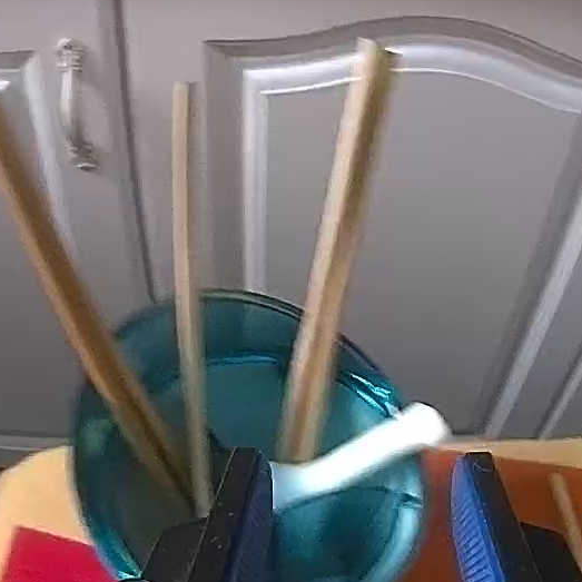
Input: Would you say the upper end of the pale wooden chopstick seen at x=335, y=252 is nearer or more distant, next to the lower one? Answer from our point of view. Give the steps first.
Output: Ends: upper x=380, y=42; lower x=292, y=462
Axis, lower to upper (right, down, forward): (0.16, -0.89, -0.43)
Result: Nearer
